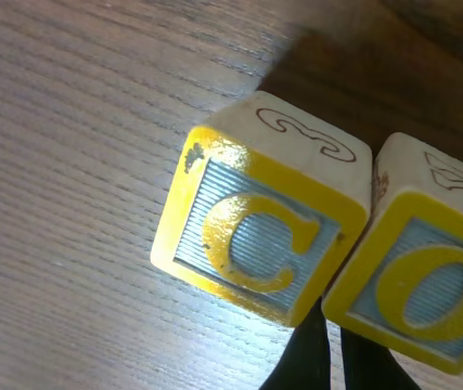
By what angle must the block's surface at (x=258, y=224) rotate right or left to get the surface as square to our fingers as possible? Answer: Turn it right by 6 degrees.
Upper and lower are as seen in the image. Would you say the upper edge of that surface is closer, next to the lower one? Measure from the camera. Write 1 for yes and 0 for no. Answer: 1
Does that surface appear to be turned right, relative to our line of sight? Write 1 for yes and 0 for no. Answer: 0
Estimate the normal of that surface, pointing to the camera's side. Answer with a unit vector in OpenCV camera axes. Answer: (-0.34, 0.37, -0.87)
